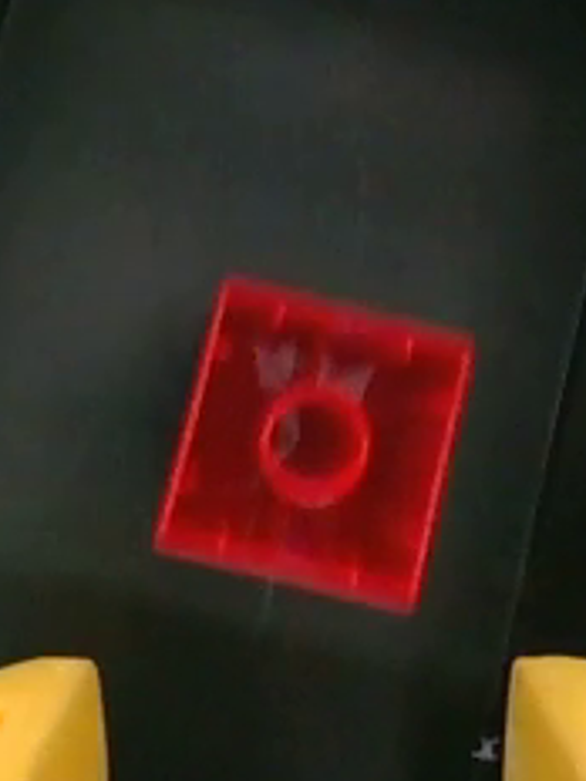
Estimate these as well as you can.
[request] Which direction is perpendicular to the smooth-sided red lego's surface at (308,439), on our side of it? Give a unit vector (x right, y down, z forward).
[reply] [0.06, -0.01, -1.00]
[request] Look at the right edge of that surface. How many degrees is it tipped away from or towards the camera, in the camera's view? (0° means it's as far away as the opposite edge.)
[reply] 4° away
